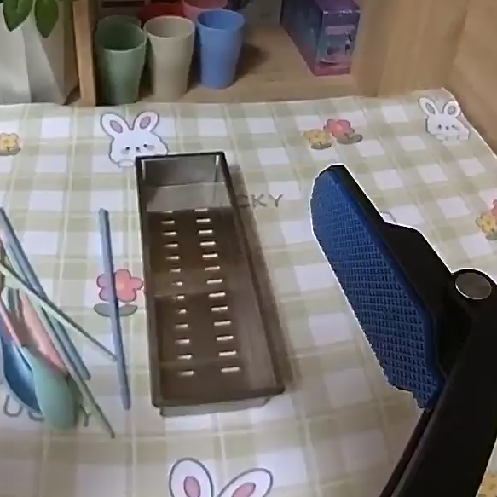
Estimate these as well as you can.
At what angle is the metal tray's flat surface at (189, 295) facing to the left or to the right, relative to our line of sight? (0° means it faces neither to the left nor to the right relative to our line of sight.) to the right by 4°
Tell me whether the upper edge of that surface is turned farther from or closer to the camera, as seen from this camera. farther from the camera
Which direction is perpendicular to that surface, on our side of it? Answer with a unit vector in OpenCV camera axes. [0.12, -0.64, -0.76]
